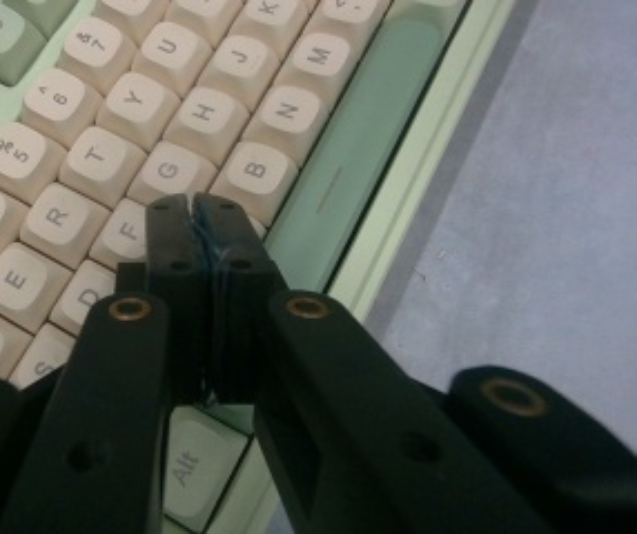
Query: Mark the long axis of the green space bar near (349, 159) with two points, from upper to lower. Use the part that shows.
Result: (425, 12) and (285, 281)
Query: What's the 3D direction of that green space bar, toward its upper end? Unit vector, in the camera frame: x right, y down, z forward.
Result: x=0.41, y=-0.84, z=0.35
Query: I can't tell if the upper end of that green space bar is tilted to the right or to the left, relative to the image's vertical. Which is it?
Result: to the right
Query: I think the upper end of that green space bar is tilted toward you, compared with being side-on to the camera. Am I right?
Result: no
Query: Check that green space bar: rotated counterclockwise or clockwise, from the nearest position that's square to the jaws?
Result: clockwise
